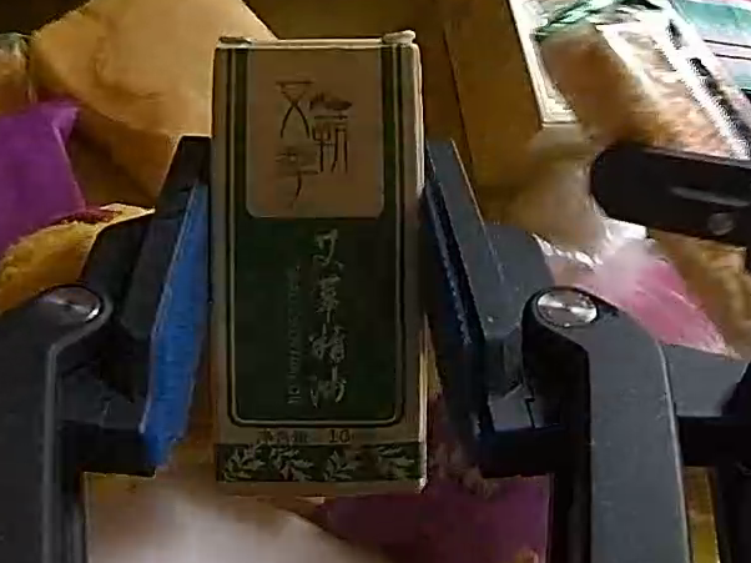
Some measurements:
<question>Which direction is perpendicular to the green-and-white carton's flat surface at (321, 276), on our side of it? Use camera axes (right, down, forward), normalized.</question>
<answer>x=0.05, y=0.08, z=-1.00</answer>
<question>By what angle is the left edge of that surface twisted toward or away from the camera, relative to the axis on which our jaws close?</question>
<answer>3 degrees away from the camera</answer>
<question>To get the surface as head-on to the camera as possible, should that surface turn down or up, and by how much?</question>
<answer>Turn it 4 degrees up</answer>
